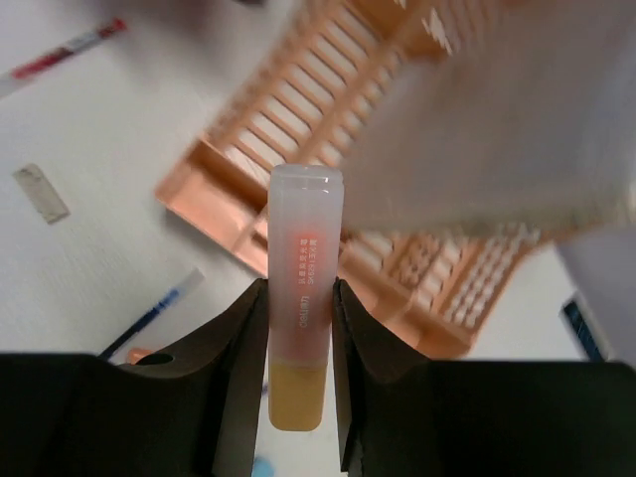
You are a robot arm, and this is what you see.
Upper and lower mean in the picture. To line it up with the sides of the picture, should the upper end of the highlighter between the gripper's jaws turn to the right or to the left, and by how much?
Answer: Turn it 2 degrees left.
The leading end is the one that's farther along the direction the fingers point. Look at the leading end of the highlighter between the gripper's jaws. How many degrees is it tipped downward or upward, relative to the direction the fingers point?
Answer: 58 degrees up.
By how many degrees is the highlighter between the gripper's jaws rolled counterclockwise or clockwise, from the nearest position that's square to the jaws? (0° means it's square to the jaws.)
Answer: 2 degrees CW.
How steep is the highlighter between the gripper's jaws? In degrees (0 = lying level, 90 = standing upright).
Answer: 20 degrees.
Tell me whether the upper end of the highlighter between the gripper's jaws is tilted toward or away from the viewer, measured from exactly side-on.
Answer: Toward.
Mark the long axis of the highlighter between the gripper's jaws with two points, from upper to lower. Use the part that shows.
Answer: <305, 165> and <296, 430>
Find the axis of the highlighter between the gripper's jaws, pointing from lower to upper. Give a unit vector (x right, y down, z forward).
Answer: x=0.04, y=-0.95, z=-0.32
